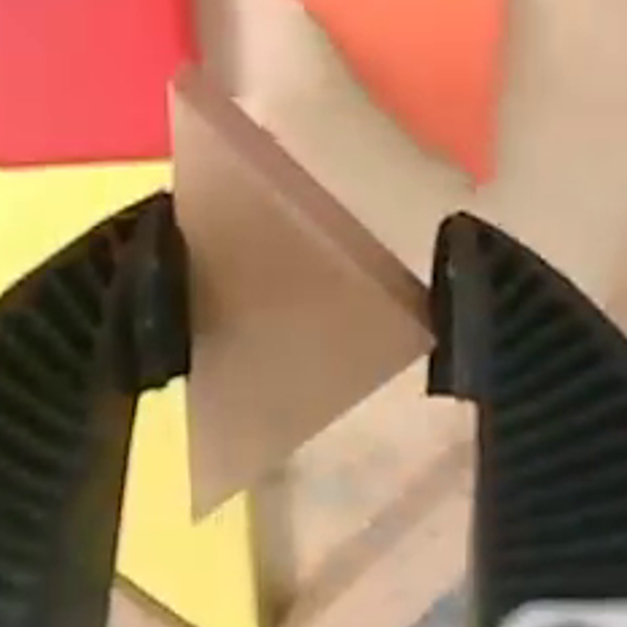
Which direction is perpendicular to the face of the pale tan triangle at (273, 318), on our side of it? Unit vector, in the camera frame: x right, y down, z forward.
x=-0.27, y=0.50, z=-0.82

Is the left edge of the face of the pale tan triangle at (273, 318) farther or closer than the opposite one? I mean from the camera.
Farther

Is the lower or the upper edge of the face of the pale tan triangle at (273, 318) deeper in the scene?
Lower

